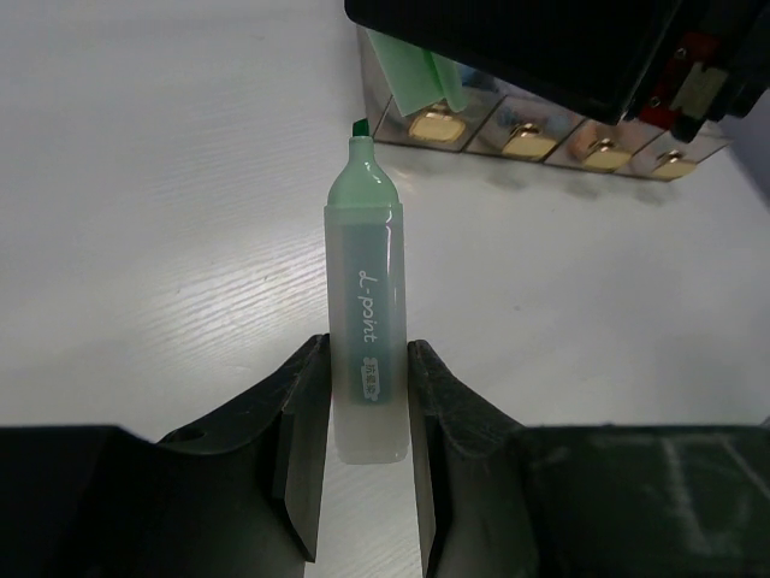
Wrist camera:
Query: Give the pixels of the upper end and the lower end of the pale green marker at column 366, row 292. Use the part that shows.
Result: column 359, row 121 and column 372, row 463
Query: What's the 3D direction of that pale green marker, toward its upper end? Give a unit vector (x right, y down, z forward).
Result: x=-0.04, y=-1.00, z=-0.03
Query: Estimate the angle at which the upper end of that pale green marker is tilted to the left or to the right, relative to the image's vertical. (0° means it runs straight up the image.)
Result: left by 2°
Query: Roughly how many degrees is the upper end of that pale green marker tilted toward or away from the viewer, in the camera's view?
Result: toward by 2°
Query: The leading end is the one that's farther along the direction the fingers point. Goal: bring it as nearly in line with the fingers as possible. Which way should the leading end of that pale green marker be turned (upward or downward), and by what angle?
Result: turn it down by 42°
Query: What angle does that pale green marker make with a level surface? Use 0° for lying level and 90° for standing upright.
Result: 22°
